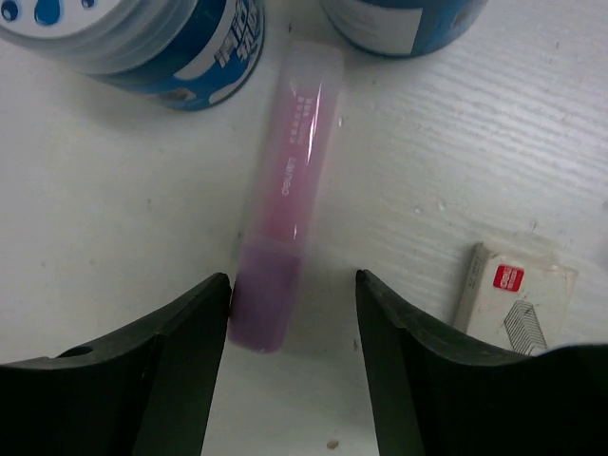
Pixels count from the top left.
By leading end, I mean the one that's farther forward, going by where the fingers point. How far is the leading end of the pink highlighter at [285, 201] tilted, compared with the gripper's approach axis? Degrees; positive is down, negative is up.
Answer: -42
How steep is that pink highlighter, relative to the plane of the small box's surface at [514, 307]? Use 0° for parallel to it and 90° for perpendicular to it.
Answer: 7°
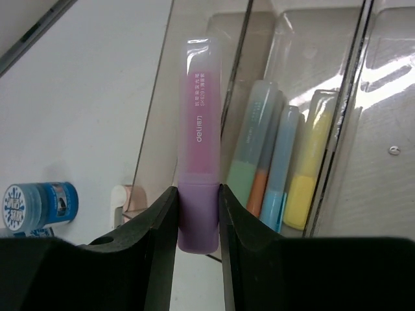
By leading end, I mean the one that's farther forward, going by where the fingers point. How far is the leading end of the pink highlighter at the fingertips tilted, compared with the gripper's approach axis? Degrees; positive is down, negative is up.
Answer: -41
